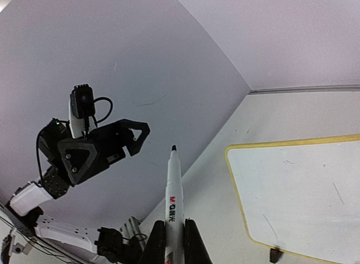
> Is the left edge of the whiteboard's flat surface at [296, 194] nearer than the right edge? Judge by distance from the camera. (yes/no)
No
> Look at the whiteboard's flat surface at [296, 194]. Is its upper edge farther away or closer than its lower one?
Closer
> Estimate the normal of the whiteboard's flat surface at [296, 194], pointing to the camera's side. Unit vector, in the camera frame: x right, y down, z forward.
(-0.76, 0.39, -0.52)
